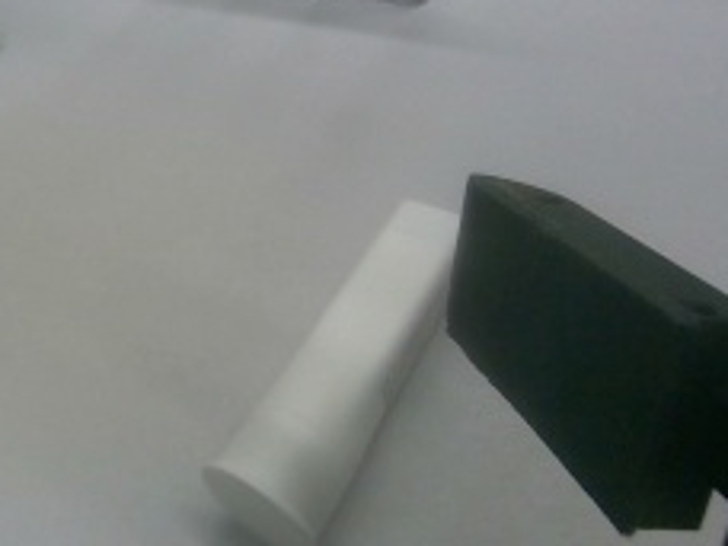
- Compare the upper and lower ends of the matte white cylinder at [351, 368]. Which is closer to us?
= lower
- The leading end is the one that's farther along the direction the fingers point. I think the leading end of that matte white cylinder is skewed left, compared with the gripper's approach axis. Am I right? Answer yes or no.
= no
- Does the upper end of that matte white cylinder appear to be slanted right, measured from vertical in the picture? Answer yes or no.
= yes
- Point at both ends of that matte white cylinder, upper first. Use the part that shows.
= [444, 210] and [253, 532]
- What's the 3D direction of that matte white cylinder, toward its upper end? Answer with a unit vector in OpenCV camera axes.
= (0.43, -0.69, 0.58)
